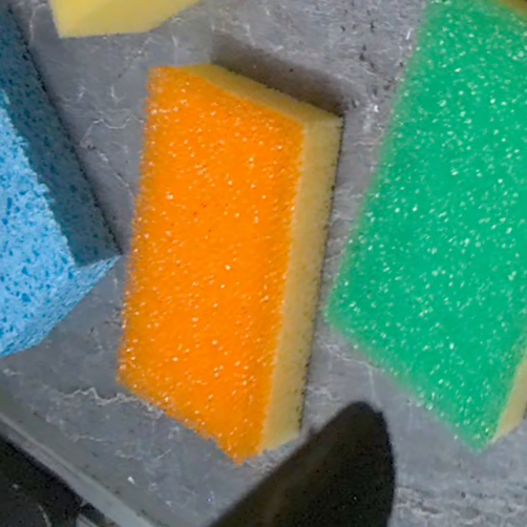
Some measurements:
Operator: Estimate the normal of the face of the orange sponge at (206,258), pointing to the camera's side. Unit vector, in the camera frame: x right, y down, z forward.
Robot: (-0.77, 0.26, -0.58)
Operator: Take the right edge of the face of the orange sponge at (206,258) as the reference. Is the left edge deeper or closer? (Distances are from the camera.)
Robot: deeper
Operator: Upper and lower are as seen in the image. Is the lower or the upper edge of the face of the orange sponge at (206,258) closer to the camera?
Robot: upper
